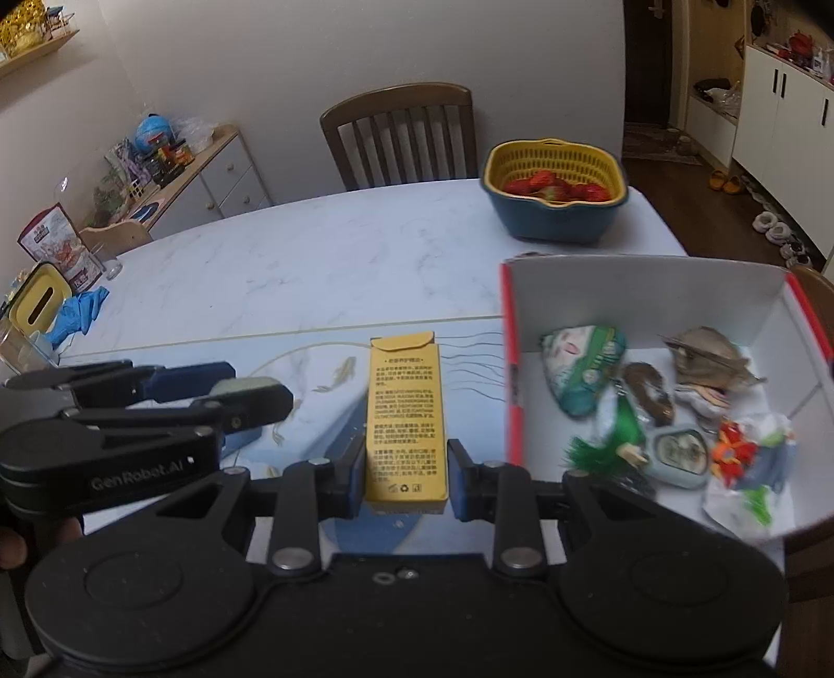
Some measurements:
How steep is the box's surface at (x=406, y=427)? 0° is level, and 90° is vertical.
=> 8°
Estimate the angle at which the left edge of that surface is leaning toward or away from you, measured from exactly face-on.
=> 6° away
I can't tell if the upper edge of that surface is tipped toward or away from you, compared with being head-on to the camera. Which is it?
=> Away
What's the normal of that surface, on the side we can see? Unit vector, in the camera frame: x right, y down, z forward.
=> [-0.07, -0.57, -0.82]
